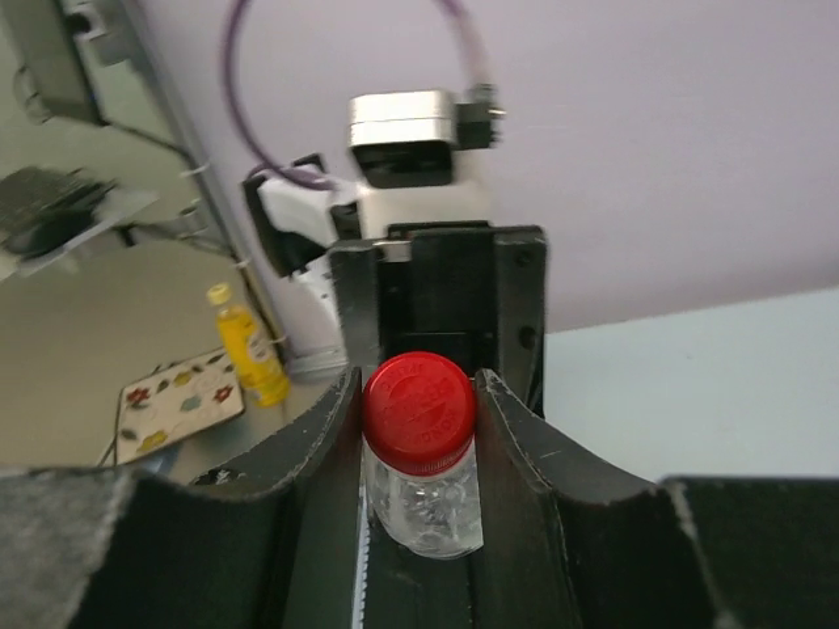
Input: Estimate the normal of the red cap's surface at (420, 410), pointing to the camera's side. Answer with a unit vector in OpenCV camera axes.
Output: x=-0.04, y=-0.32, z=-0.95
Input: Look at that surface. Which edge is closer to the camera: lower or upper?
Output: lower
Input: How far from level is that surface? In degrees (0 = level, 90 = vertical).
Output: 34 degrees
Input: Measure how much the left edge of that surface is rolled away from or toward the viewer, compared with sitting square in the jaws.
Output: 1 degree away
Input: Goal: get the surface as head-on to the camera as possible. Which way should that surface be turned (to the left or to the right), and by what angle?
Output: turn it 2 degrees right
